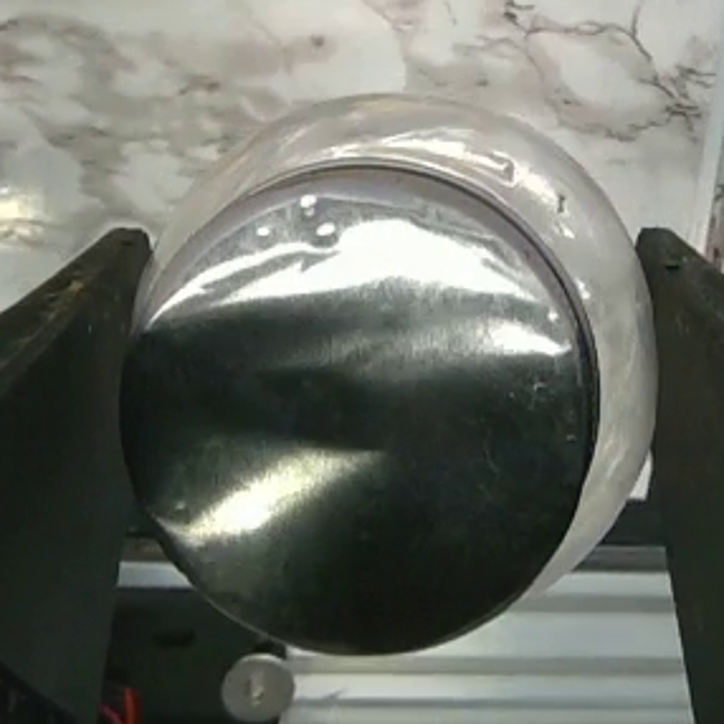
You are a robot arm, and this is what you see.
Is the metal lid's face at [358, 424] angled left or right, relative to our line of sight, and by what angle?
left by 8 degrees
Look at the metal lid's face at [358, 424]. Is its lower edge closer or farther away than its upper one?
farther away
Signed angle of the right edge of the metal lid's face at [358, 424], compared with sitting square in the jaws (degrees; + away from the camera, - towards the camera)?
-3
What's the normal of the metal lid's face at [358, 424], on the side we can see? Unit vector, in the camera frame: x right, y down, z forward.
(-0.12, 0.24, -0.96)
